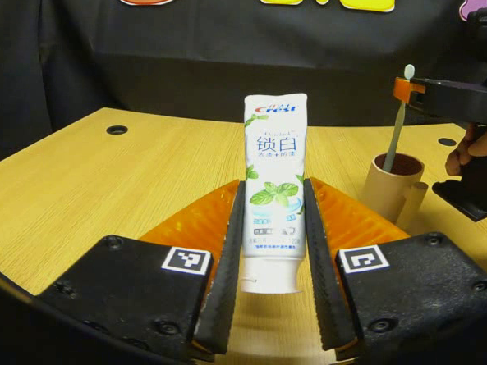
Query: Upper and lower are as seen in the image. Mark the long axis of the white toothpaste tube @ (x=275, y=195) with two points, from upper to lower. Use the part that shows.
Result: (x=278, y=93) and (x=271, y=294)
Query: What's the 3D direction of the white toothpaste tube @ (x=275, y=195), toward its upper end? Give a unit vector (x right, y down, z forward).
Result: (0.06, -1.00, 0.05)
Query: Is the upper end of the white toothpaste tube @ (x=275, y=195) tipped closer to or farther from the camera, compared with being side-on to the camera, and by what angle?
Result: 0°
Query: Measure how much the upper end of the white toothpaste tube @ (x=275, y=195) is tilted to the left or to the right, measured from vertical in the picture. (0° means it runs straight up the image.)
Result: To the right by 2°
